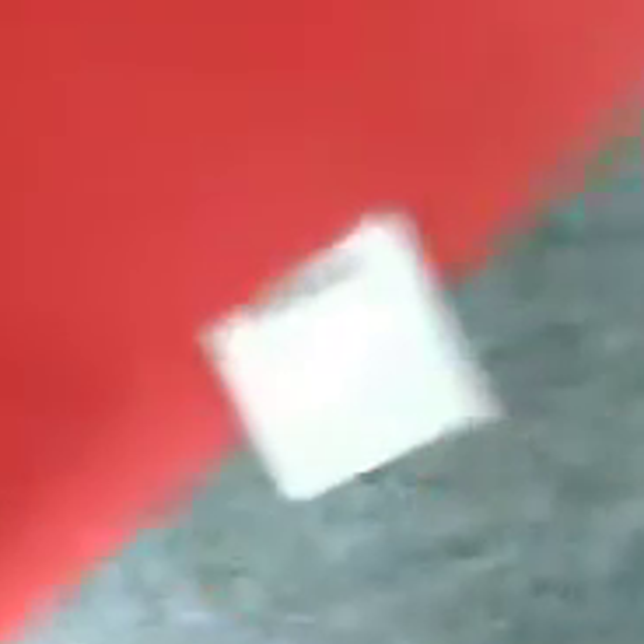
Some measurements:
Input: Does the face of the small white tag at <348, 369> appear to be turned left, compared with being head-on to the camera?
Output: No.
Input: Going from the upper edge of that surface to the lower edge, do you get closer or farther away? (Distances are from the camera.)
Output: Farther away.
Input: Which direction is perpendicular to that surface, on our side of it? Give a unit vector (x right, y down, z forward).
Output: (0.34, 0.47, -0.81)
